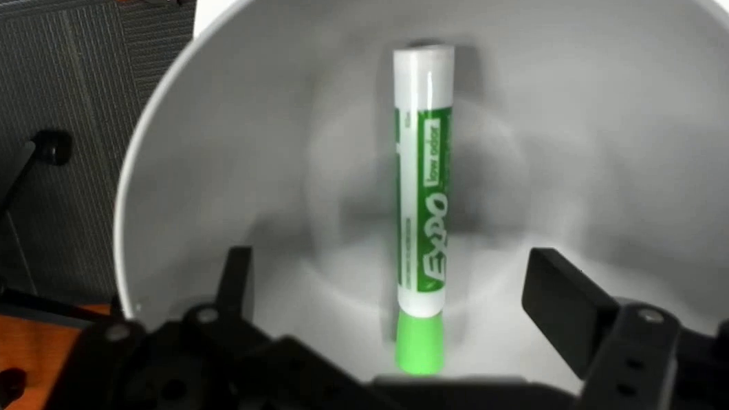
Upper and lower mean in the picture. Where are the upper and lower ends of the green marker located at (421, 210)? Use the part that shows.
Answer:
(421, 46) and (420, 375)
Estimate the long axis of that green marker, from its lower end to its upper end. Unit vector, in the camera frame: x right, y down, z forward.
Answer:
(-0.04, -0.93, -0.37)
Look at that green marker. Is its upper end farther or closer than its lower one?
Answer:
closer
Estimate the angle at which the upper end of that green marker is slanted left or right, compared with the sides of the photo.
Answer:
0 deg
